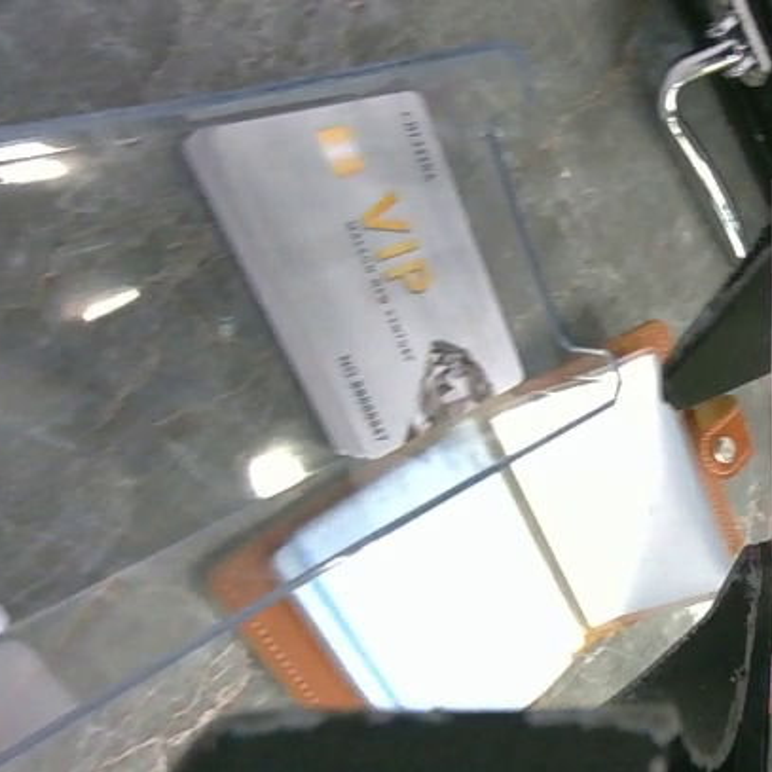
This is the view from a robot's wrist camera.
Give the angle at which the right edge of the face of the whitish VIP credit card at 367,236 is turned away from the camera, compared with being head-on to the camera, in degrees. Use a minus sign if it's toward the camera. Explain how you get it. Normal (right, down, forward): (0.39, -0.03, -0.92)
Result: 23
